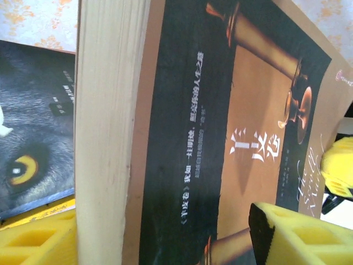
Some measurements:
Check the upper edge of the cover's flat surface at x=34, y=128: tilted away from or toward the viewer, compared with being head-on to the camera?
away from the viewer
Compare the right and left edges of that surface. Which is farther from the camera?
the right edge
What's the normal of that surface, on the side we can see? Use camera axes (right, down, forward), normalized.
x=0.60, y=-0.60, z=-0.54
